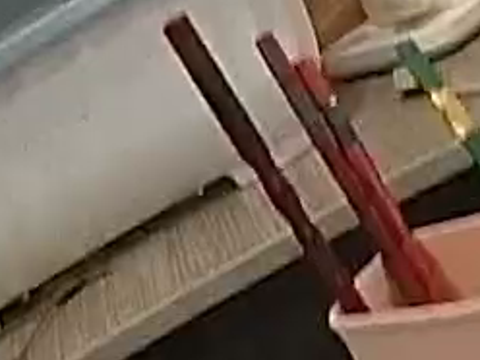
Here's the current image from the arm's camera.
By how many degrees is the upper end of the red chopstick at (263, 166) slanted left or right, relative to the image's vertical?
32 degrees left

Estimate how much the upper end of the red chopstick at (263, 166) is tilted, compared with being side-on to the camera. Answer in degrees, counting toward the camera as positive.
9

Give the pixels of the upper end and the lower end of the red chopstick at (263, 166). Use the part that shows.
(172, 17) and (358, 314)

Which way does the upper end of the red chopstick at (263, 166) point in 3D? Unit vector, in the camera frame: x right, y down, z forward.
x=-0.55, y=-0.83, z=-0.15

